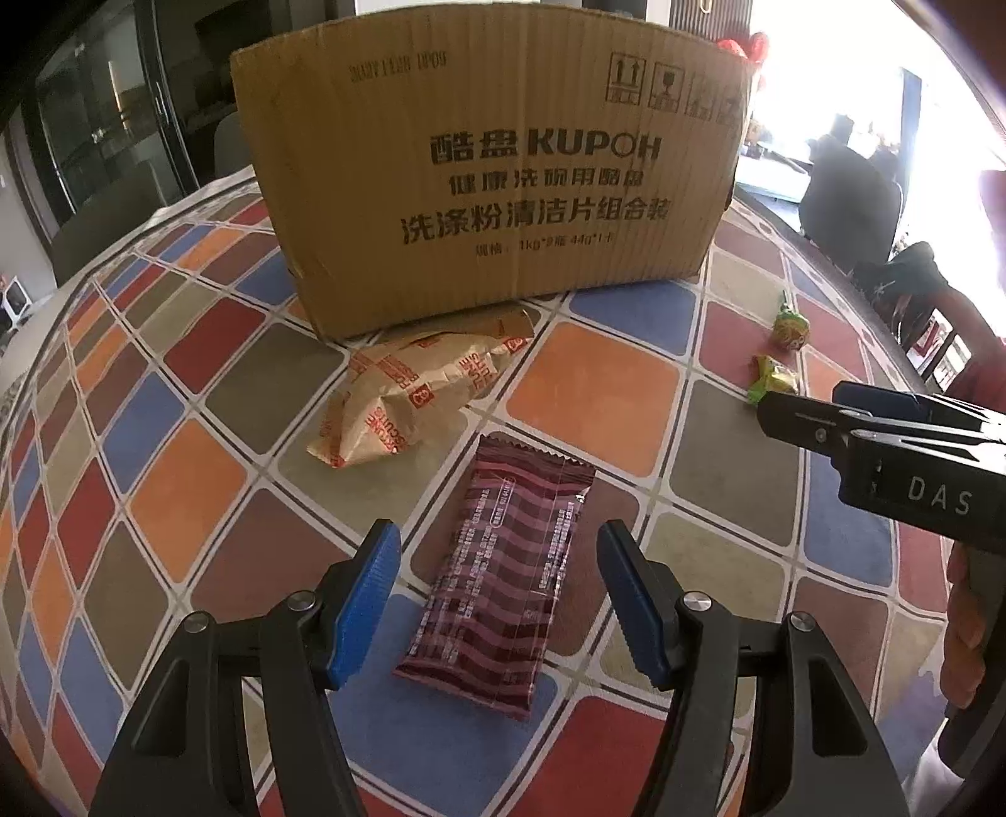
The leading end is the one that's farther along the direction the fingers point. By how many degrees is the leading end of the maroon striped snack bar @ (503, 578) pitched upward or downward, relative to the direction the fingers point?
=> Up by 43°
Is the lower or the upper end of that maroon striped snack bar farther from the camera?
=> Upper
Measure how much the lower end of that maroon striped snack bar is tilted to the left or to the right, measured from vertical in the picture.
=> Left by 16°
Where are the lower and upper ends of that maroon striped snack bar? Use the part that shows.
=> (465, 705) and (537, 448)
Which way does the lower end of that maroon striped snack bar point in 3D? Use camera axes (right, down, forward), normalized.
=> x=-0.25, y=0.79, z=-0.56
